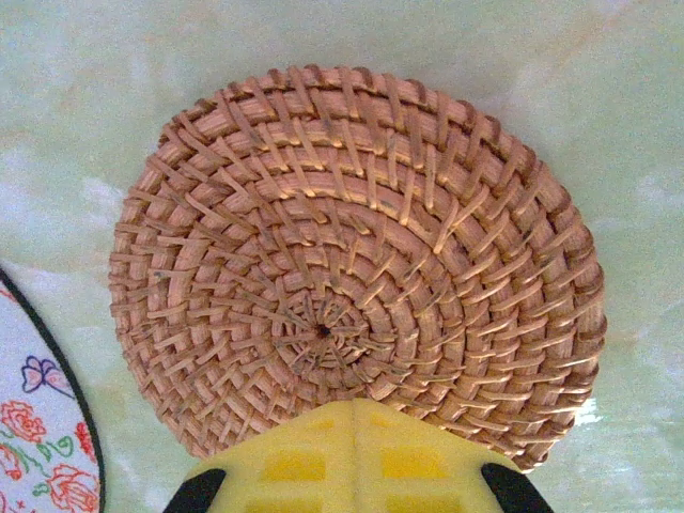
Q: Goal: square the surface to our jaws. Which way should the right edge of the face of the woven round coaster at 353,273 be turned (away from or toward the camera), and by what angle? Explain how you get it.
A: Normal (right, down, forward): [-0.17, 0.31, -0.94]
Line between the fingertips: [1.00, -0.03, -0.02]
Result: Turn it 9° away from the camera.
